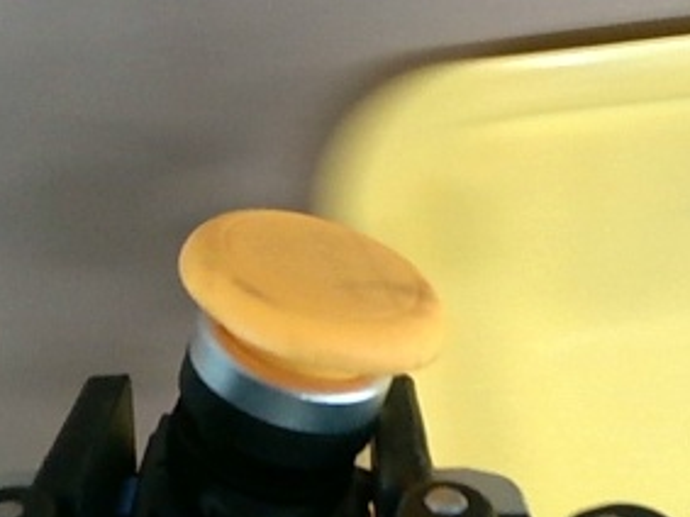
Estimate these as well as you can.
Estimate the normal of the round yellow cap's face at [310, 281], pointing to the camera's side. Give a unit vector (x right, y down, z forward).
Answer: (0.22, -0.83, -0.51)
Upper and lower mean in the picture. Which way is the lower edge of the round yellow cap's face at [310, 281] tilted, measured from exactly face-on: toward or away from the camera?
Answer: toward
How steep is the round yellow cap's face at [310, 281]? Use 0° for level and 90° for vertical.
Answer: 85 degrees
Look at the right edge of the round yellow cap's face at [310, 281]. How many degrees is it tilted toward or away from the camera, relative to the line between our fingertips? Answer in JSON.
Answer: {"direction": "away", "degrees": 12}
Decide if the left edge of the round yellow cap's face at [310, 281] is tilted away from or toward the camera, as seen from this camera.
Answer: toward
